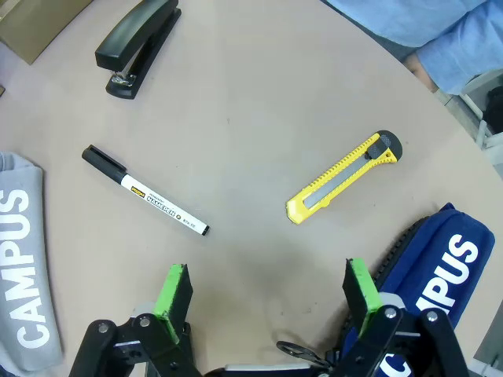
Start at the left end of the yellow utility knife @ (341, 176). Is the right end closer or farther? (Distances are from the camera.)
Farther
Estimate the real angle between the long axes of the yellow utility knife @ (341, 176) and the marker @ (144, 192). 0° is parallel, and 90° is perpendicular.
67°
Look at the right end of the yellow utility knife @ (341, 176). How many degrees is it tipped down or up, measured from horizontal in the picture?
37° up
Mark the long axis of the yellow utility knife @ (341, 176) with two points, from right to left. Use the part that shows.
(394, 134) and (288, 216)
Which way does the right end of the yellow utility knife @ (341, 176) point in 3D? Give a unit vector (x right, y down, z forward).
[0.81, -0.56, 0.14]
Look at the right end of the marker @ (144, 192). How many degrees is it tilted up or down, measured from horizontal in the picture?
34° down
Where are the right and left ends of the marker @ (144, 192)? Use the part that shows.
(206, 232) and (84, 149)
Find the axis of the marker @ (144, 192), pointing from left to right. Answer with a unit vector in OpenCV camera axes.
[0.83, 0.54, 0.09]
